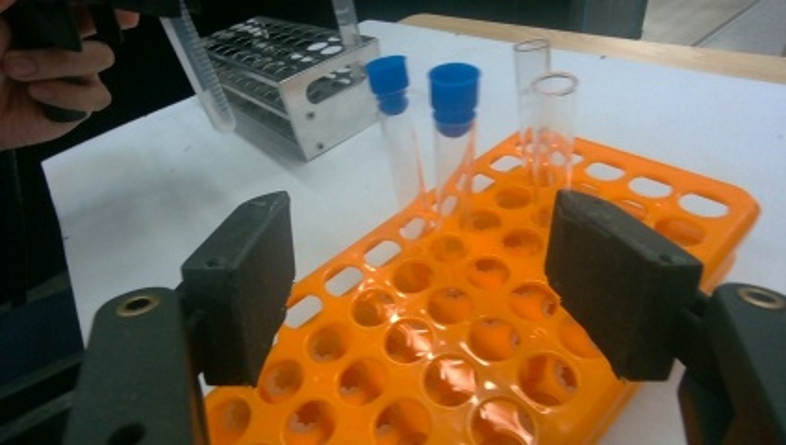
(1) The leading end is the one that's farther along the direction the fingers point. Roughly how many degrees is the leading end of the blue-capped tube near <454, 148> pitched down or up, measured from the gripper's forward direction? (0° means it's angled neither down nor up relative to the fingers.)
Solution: Down by 54 deg.
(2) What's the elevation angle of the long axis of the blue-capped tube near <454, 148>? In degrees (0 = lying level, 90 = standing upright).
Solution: 77 deg.
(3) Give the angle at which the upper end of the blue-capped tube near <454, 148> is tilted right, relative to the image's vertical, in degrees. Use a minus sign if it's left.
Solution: 0
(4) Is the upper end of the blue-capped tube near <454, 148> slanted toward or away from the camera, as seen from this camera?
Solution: Toward the camera.
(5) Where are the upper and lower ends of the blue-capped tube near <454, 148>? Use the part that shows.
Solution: <454, 63> and <454, 227>
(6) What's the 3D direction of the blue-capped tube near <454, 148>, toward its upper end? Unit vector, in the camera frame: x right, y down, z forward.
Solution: [-0.12, -0.58, -0.81]
